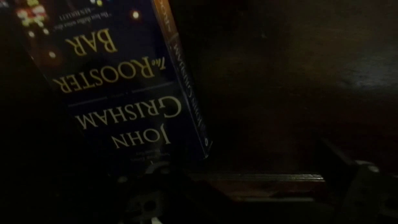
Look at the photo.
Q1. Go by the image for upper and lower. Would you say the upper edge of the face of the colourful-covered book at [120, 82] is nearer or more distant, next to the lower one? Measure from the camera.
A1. Nearer

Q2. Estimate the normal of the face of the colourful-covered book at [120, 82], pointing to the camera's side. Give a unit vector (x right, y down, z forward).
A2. (-0.07, 0.51, -0.86)

